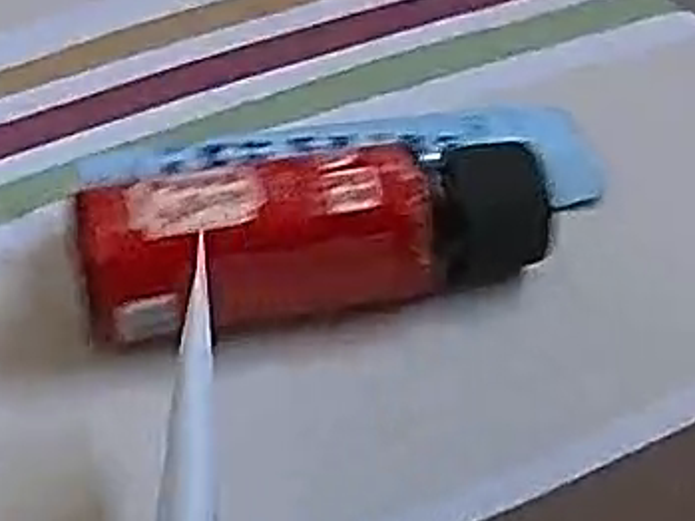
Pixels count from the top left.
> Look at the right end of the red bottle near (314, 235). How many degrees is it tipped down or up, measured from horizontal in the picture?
7 degrees up
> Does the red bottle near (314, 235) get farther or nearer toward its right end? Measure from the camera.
Farther
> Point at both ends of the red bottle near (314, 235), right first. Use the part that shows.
(551, 209) and (78, 266)
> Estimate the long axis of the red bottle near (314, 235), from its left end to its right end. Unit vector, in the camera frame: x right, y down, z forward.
x=0.97, y=-0.12, z=0.21
